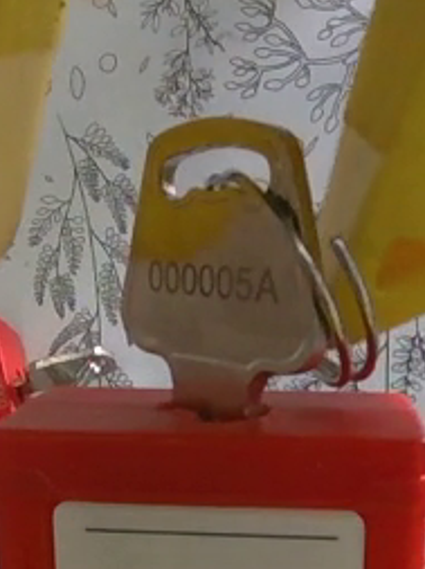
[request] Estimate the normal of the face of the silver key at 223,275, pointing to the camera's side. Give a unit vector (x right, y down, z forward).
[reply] (-0.39, 0.06, -0.92)
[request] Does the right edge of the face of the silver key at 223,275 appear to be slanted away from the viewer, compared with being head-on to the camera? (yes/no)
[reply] no
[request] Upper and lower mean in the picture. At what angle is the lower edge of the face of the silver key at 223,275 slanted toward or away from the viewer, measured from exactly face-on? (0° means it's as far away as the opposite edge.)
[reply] 3 degrees away from the viewer
